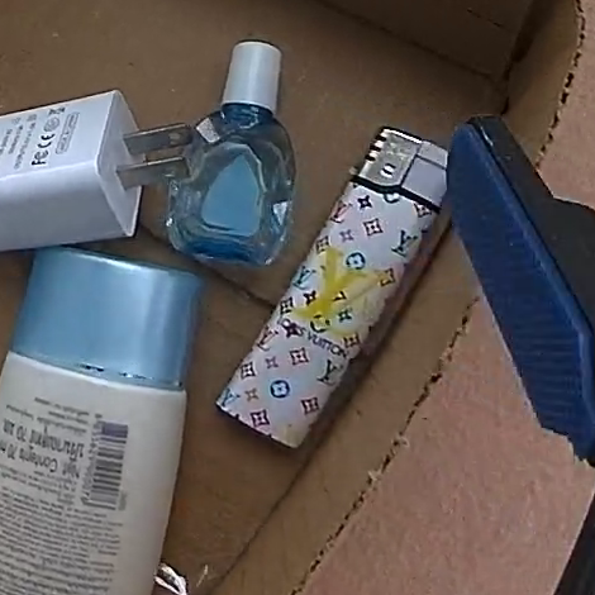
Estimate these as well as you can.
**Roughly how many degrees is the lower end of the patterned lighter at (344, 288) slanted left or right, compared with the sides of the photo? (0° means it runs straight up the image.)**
Left by 30 degrees

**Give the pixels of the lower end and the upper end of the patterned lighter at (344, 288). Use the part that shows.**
(256, 431) and (425, 139)

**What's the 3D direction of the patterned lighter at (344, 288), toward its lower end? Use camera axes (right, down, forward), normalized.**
(-0.49, 0.87, 0.02)

